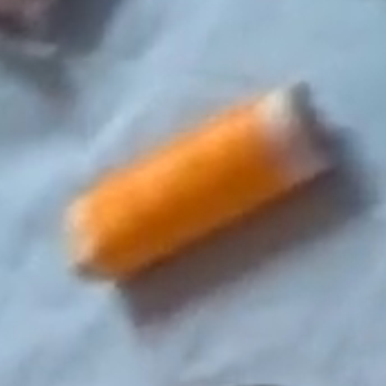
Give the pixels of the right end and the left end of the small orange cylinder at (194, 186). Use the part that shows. (319, 121) and (70, 251)
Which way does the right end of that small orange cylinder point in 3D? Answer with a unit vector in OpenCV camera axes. [0.82, -0.42, -0.40]
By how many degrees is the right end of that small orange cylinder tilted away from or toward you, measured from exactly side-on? 24° toward me.
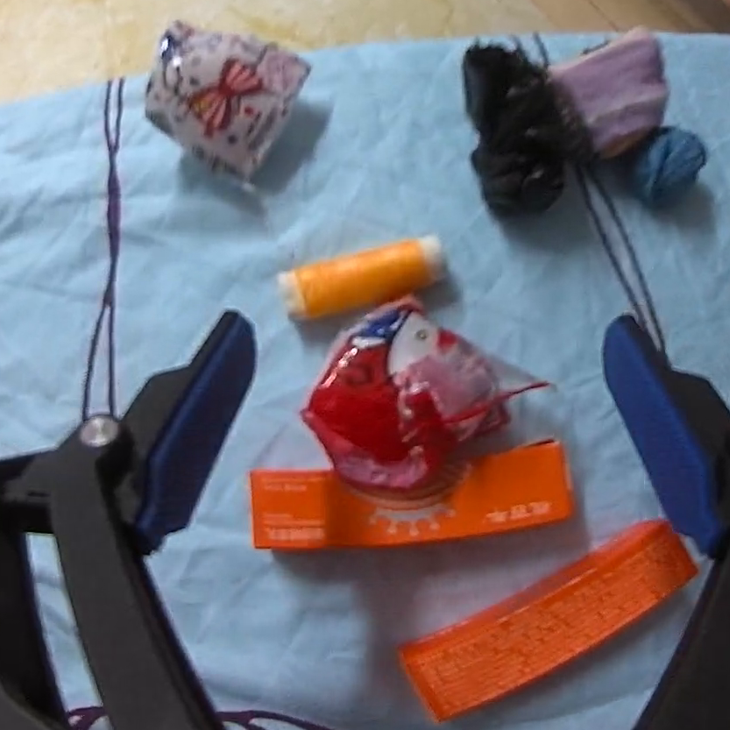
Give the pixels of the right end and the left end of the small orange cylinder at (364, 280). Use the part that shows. (444, 258) and (283, 302)
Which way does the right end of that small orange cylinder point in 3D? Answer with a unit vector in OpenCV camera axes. [0.96, -0.29, 0.05]
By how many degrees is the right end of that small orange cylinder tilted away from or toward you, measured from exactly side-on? 6° away from me.
